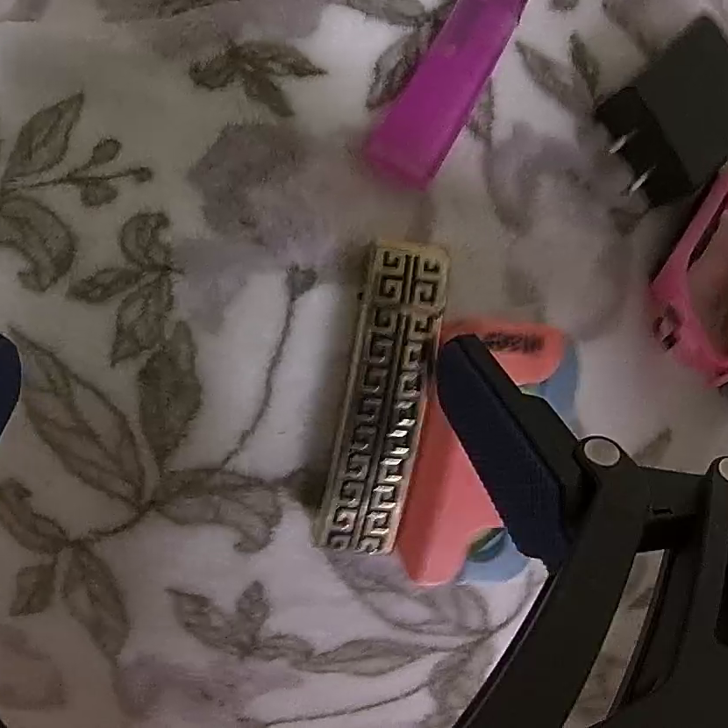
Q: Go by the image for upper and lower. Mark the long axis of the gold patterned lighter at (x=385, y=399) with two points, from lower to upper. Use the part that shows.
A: (x=346, y=552) and (x=413, y=243)
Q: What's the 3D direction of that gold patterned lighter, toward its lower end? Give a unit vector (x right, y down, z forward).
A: [-0.18, 0.98, 0.05]
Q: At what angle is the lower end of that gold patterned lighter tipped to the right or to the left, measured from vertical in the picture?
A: 12° left
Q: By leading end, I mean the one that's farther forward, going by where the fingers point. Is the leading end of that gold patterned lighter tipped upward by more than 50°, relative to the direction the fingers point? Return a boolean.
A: True
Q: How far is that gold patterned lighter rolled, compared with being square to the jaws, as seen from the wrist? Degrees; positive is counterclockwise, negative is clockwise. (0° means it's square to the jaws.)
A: -13
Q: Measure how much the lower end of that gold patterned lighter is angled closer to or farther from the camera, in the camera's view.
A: 7° farther
